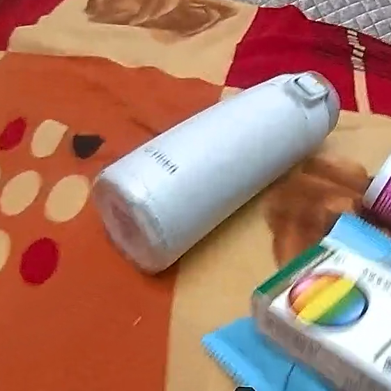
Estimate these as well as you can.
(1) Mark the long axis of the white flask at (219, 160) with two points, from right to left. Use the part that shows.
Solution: (333, 88) and (112, 243)
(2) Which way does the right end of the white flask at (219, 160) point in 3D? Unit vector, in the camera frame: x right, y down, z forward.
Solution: [0.70, -0.53, 0.48]
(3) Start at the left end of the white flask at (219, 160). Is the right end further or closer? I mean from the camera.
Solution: Further.
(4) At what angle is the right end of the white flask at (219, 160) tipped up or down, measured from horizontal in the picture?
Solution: 35 degrees up.
